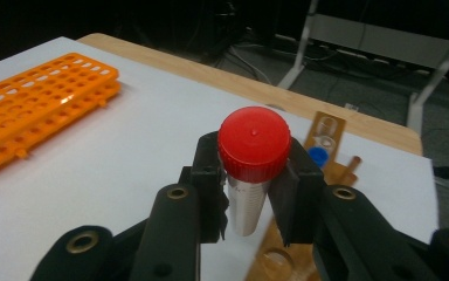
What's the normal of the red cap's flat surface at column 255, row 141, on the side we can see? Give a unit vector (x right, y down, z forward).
(-0.05, -0.49, -0.87)
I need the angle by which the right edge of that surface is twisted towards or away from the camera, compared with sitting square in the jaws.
4 deg towards the camera
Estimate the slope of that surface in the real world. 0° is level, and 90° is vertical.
17 deg
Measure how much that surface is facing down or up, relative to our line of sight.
29 deg up
